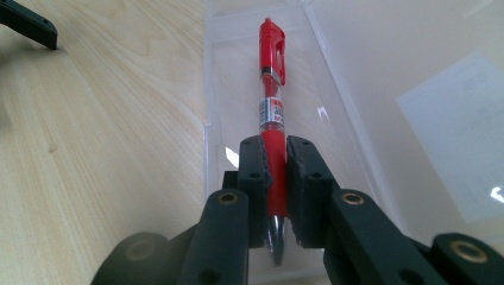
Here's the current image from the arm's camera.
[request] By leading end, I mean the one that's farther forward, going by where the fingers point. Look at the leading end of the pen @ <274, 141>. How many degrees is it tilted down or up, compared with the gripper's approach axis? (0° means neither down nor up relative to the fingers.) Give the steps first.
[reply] Ends: upper <268, 18>; lower <280, 265>
Axis, lower to upper (right, down, forward): [-0.01, -0.90, 0.43]
Fingers: [-0.01, -0.30, 0.96]
Result: up by 47°
